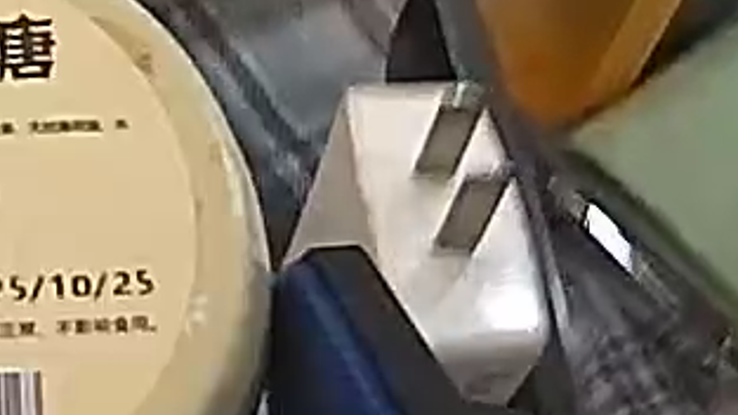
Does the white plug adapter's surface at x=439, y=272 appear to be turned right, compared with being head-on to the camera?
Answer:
yes
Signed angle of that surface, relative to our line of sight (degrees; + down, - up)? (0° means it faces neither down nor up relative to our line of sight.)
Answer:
-35
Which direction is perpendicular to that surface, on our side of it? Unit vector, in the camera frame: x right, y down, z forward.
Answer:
(0.27, -0.59, -0.76)
